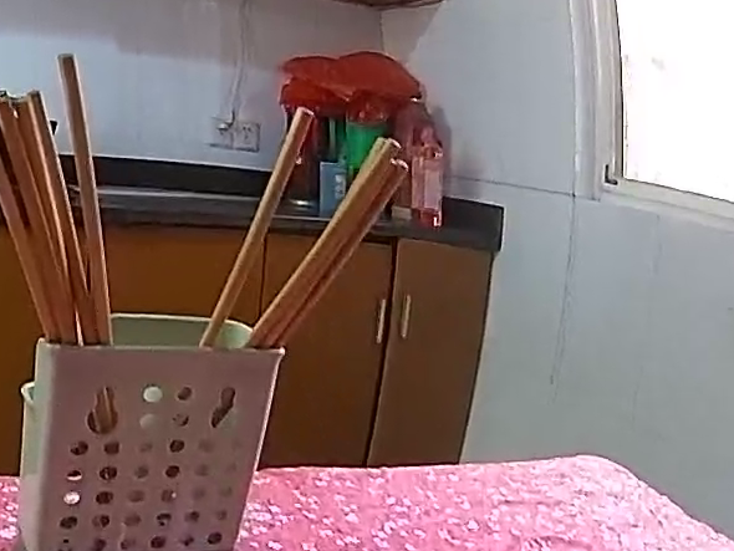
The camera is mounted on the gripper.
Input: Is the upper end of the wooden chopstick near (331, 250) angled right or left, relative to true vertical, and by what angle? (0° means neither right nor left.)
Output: right by 28 deg
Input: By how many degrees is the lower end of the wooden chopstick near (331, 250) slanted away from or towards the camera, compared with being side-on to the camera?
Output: away from the camera by 11 deg
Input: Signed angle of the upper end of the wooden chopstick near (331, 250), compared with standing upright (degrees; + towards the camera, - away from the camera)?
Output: 8
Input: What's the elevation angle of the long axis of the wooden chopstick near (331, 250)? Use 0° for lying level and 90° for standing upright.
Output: 61 deg
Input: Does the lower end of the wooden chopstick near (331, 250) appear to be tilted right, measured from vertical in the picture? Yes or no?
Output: no
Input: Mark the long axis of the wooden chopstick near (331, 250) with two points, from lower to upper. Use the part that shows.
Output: (258, 352) and (399, 146)
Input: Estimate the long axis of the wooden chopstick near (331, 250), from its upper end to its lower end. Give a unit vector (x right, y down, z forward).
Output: [-0.61, 0.77, 0.19]
